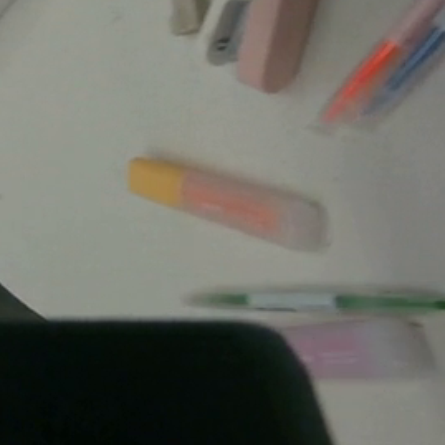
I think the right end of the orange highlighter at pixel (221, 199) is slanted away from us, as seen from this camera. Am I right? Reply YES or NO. NO
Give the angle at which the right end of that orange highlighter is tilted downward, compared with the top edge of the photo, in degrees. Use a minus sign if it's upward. 18
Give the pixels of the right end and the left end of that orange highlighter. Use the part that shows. (328, 234) and (127, 168)
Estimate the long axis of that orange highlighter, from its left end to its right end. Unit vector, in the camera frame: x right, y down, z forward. x=0.75, y=0.27, z=-0.61
